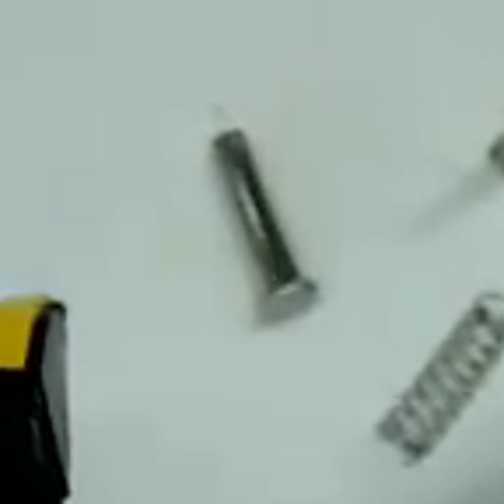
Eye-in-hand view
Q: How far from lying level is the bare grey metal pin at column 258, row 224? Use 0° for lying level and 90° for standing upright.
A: 2°.
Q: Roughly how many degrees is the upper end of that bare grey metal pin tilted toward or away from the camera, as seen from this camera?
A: 28° away.
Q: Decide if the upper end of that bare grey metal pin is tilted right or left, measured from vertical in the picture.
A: Left.
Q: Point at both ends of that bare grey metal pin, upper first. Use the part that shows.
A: column 224, row 132 and column 295, row 315
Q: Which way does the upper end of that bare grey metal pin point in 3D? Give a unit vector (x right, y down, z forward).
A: x=-0.31, y=-0.85, z=0.43
